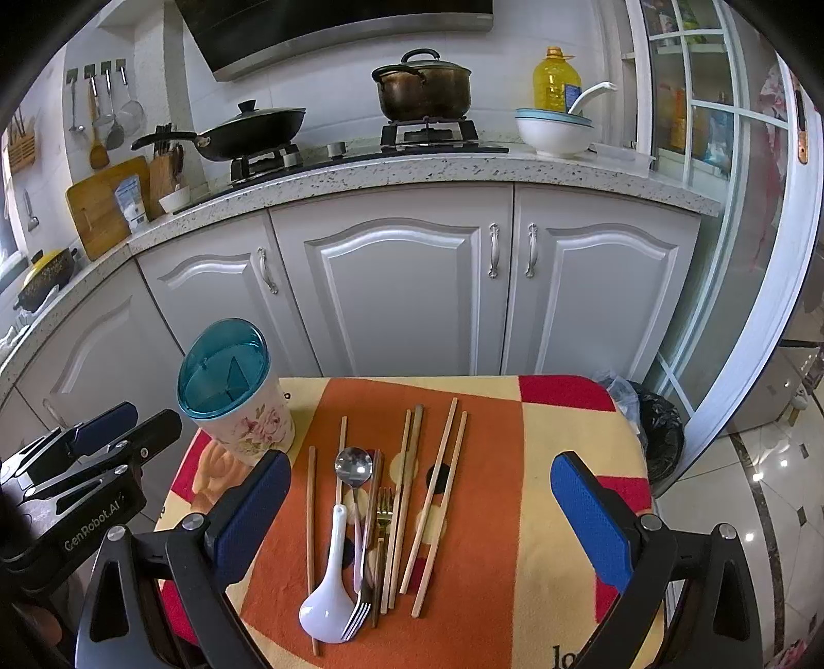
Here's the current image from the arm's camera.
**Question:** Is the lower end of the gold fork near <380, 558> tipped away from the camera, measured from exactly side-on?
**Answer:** no

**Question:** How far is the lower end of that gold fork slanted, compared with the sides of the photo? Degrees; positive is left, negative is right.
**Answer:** 6

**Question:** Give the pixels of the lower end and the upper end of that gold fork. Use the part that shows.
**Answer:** <374, 627> and <387, 487>

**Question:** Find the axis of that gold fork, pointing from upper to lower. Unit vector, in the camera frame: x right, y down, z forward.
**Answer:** [-0.05, 0.60, -0.80]

